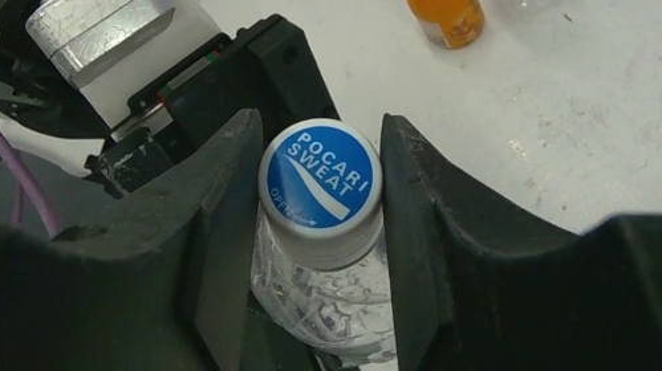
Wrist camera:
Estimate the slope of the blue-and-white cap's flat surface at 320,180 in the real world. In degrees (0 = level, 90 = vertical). 24 degrees
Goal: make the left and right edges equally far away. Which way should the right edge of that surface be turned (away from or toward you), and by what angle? Turn it 2 degrees away from me
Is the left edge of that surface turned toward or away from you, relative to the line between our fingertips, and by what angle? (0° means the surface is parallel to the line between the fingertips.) 1 degree away from me
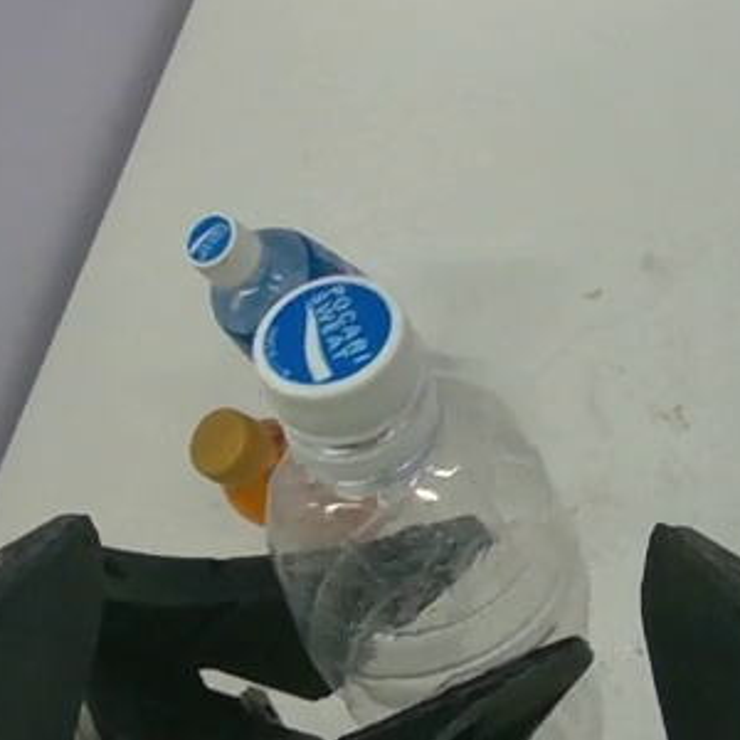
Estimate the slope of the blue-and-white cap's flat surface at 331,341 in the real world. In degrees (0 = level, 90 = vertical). 19 degrees
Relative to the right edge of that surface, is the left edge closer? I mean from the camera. No
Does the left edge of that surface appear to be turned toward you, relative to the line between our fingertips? No
